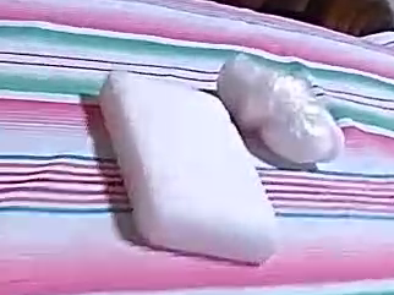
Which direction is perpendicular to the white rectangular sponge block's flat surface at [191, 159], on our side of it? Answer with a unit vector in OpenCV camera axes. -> (0.45, -0.75, -0.49)
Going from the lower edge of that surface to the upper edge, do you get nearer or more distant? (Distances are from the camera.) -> more distant
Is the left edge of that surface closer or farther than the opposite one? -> closer
